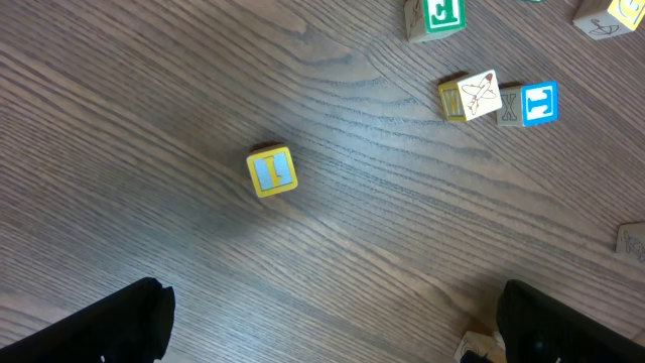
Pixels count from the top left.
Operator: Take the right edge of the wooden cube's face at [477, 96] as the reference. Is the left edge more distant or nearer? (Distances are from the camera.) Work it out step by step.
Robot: Normal (right, down, forward): x=0.15, y=0.17, z=-0.97
Result: Nearer
